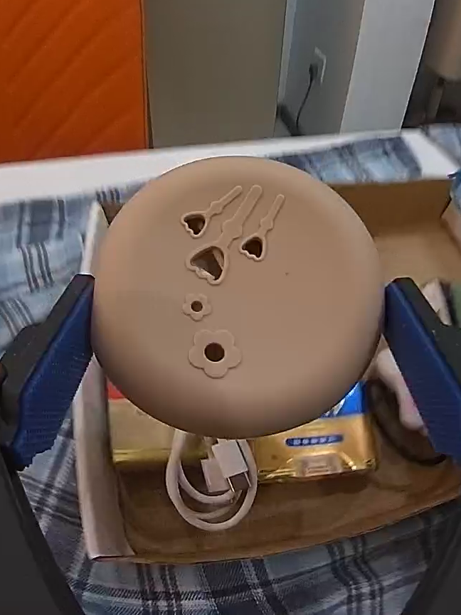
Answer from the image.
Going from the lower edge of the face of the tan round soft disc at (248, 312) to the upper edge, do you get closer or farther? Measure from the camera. Farther.
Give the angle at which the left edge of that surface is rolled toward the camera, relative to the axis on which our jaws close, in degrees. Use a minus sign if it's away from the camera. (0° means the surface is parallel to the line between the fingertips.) 1
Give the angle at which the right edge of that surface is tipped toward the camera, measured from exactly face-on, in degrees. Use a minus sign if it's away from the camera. -3
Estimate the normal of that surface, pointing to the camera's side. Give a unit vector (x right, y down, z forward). x=0.01, y=-0.21, z=-0.98
